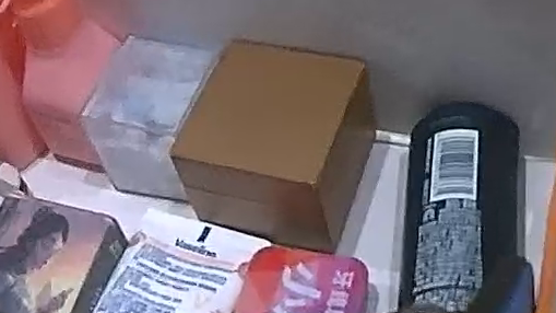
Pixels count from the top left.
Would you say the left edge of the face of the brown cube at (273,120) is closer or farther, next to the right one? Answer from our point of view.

farther

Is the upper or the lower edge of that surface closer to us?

lower

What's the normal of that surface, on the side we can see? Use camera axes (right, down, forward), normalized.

(-0.22, -0.57, -0.80)

